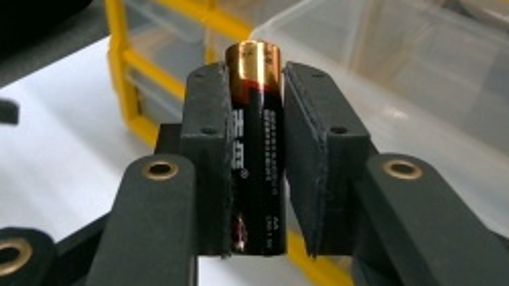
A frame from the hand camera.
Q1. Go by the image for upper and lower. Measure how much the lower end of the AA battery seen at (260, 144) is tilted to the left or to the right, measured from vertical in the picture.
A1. To the right by 1 degree

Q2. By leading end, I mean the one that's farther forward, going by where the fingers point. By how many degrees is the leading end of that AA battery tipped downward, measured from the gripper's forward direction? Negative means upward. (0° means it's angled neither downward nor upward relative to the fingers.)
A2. -50

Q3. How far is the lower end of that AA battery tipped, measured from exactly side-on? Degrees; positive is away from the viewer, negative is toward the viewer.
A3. -13

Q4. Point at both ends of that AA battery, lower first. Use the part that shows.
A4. (262, 254) and (258, 41)

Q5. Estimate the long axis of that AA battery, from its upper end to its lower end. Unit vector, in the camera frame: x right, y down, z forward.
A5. [0.01, 0.97, -0.22]

